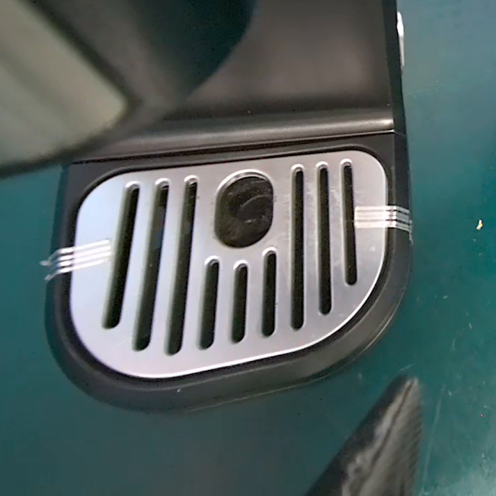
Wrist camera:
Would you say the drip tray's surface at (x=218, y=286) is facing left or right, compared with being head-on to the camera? left
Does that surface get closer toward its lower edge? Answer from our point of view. yes
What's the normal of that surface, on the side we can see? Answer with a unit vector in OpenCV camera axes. (-0.30, -0.21, -0.93)
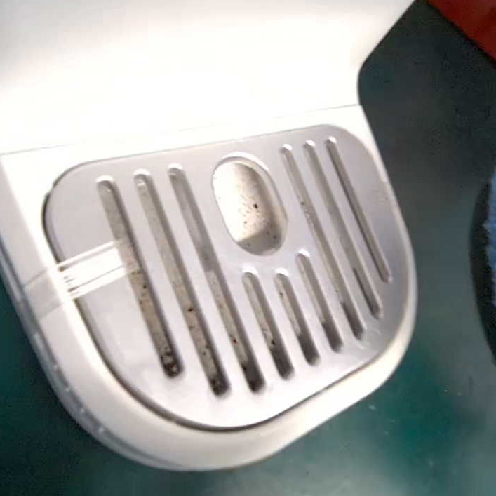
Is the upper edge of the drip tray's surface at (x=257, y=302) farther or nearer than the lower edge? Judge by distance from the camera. farther
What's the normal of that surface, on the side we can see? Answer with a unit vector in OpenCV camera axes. (0.43, -0.33, -0.84)
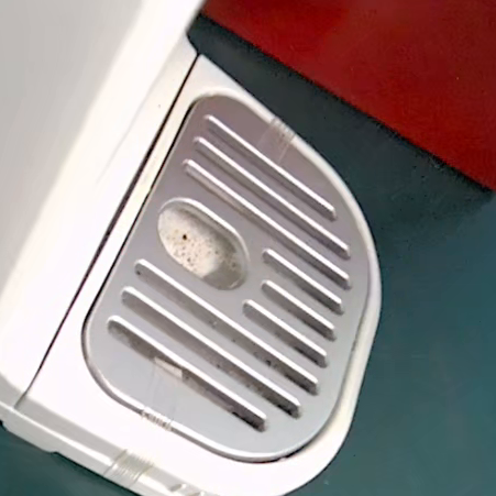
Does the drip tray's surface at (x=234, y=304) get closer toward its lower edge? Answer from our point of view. yes
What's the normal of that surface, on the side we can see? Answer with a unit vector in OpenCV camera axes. (0.52, -0.40, -0.75)
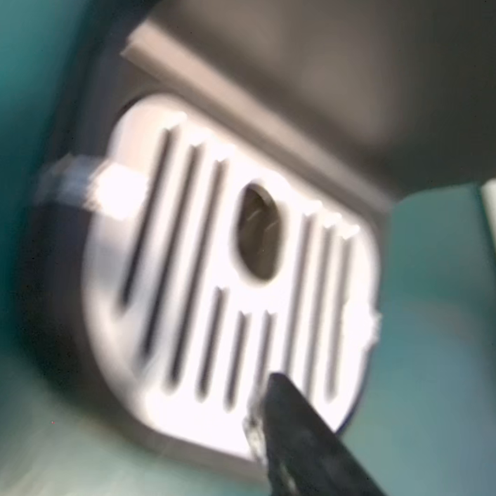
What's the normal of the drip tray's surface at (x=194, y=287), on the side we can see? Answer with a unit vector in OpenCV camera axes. (0.68, 0.05, -0.73)
